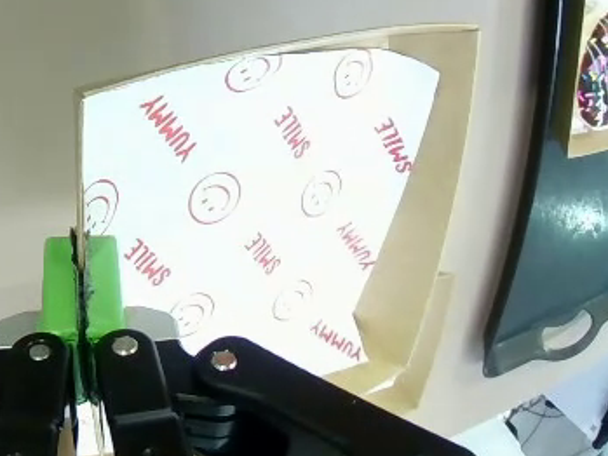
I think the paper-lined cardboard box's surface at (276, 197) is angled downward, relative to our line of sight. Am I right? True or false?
true
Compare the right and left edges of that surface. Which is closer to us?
left
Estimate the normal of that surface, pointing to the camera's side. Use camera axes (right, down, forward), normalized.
(0.53, 0.47, -0.71)
